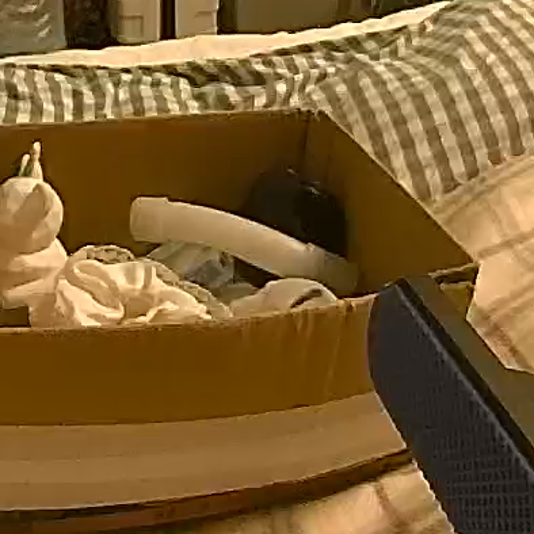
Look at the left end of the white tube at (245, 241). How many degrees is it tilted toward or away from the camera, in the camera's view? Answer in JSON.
{"direction": "away", "degrees": 4}
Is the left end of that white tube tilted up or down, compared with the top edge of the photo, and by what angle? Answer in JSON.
{"direction": "up", "degrees": 18}
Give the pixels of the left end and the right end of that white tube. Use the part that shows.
(131, 203) and (360, 277)
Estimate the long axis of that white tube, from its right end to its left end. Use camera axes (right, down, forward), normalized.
[-0.95, -0.32, 0.03]
